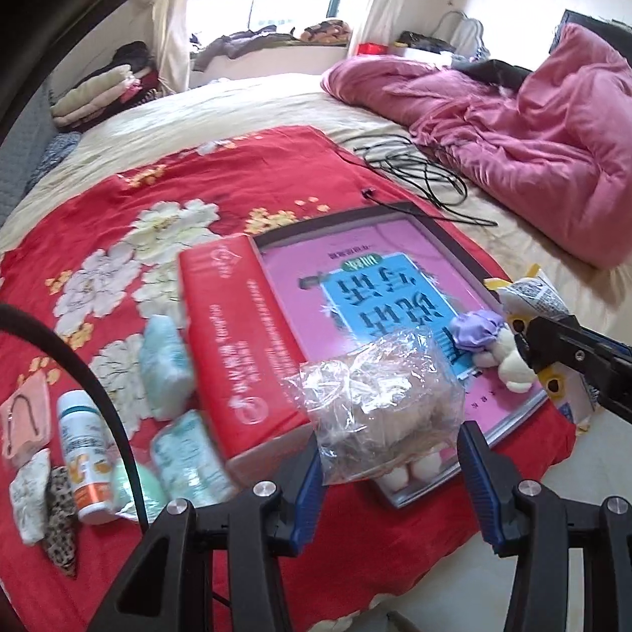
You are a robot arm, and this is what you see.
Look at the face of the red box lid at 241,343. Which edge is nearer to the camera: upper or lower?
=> Lower
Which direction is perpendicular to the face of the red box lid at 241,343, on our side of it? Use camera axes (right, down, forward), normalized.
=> x=0.07, y=-0.63, z=-0.78
